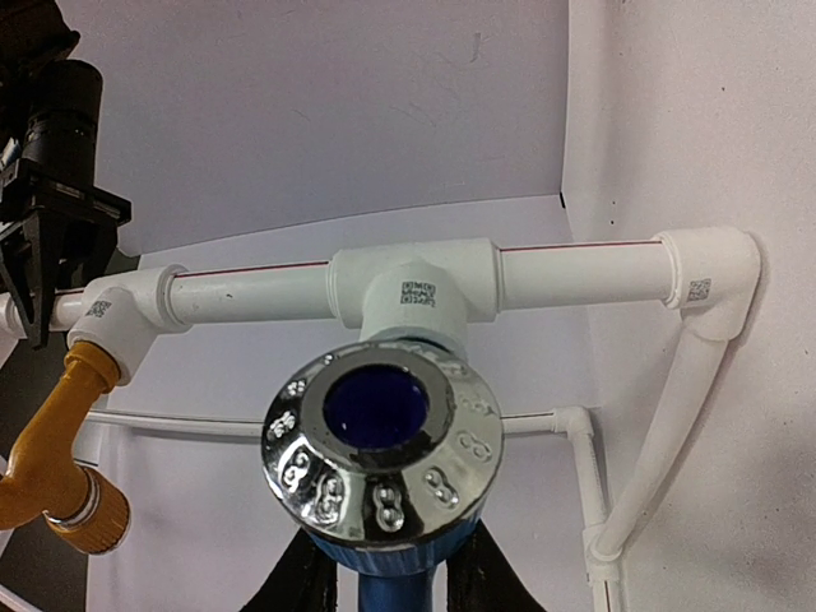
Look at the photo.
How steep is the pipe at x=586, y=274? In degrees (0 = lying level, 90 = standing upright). 86 degrees
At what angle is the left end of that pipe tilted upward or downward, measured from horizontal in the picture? Downward by 4 degrees
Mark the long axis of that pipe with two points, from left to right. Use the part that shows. x=501, y=280 and x=671, y=268
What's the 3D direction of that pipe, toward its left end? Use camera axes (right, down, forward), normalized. x=-0.99, y=0.07, z=0.10
